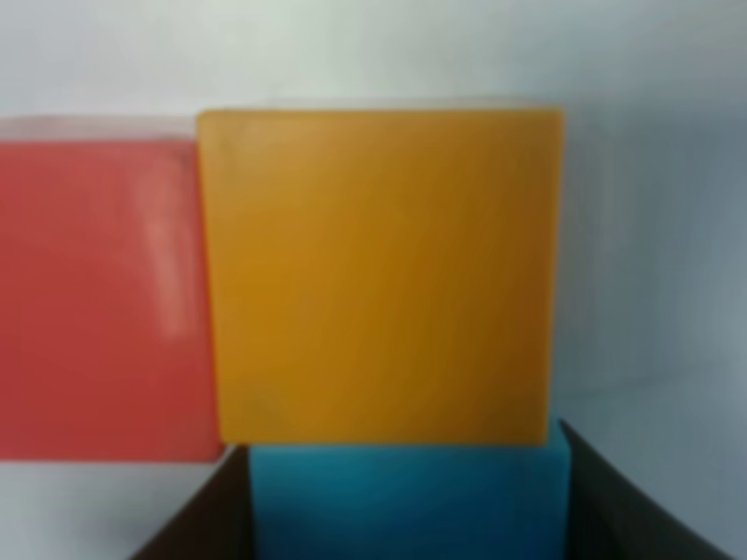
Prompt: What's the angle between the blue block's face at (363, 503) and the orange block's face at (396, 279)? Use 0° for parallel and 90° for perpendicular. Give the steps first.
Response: Normal (right, down, forward): [-0.04, 0.35, -0.94]
Other normal: [-0.03, 0.25, -0.97]
Result: 6°

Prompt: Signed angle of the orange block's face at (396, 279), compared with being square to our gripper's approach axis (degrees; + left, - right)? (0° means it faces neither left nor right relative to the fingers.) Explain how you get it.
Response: Normal (right, down, forward): [-0.03, 0.25, -0.97]
Fingers: [-0.03, -0.38, 0.92]
Result: 3

